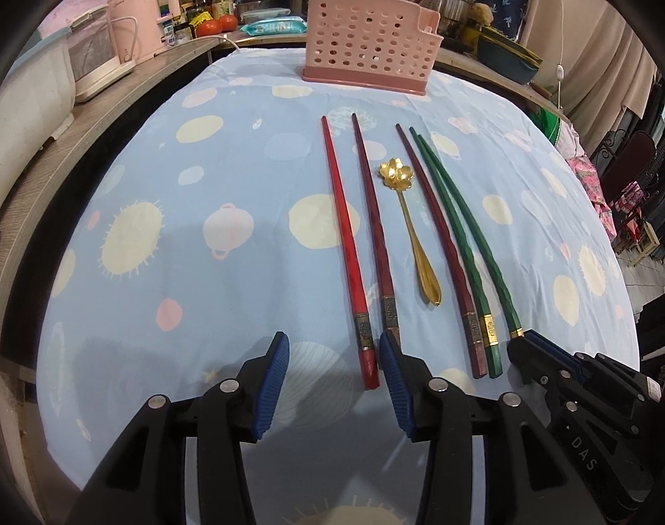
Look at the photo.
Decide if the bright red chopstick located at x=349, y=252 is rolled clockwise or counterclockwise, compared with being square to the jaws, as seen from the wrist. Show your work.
Ends: upper x=322, y=116; lower x=372, y=389
Axis, lower to upper (right, down, forward): (-0.12, -0.87, 0.47)
Fingers: (-0.01, -0.24, 0.97)
Result: counterclockwise
